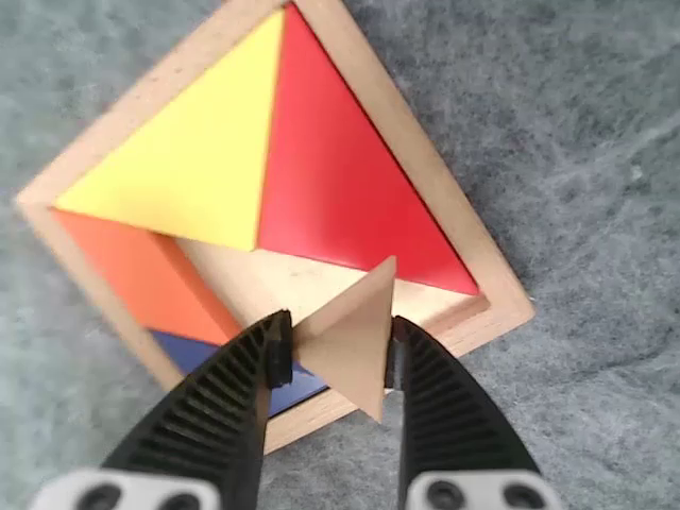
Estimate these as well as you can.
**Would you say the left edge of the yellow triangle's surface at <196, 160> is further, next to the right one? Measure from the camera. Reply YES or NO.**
YES

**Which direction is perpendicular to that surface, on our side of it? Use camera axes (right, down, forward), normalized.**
[-0.22, 0.28, -0.94]

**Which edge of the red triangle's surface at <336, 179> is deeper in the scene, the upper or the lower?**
The lower edge.

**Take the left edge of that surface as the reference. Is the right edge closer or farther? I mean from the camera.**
Closer.

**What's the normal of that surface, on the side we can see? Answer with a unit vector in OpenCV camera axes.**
[-0.20, 0.29, -0.94]

